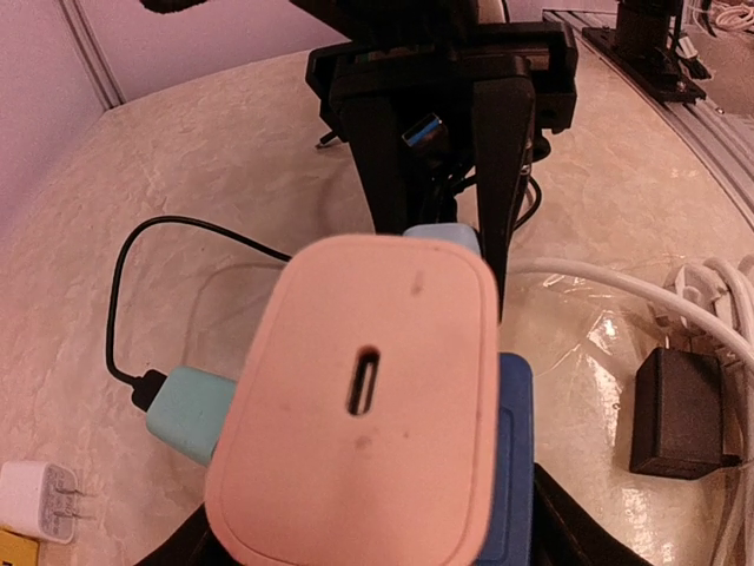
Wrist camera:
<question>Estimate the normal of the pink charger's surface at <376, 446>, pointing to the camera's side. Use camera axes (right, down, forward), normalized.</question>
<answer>[-0.16, -0.56, -0.81]</answer>
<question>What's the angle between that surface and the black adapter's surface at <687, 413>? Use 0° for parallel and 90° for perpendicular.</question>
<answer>4 degrees</answer>
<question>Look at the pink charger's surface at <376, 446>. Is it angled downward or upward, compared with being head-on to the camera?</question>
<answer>upward</answer>
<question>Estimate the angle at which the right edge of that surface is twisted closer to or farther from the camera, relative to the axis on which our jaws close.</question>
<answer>closer to the camera by 8 degrees</answer>
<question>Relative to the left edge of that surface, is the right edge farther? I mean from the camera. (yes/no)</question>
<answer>no</answer>
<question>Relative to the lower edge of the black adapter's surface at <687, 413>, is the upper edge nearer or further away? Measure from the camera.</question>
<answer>further away</answer>
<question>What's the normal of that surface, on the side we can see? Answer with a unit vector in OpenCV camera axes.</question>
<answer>[-0.12, -0.60, -0.79]</answer>
